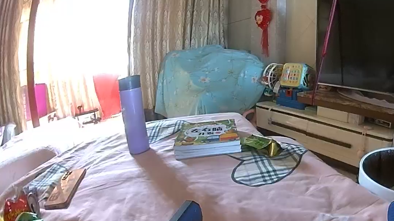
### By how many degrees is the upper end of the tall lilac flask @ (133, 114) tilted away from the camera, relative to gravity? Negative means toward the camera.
4

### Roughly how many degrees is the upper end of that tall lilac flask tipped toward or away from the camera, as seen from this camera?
Toward by 7 deg

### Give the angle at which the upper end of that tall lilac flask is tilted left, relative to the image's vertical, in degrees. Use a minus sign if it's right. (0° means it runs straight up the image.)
8

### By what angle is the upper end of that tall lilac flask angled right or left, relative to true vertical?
Right by 1 deg

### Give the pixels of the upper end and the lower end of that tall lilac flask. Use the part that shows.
(129, 75) and (140, 153)

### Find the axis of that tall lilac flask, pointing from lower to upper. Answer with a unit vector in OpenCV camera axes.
x=-0.11, y=-0.98, z=-0.15

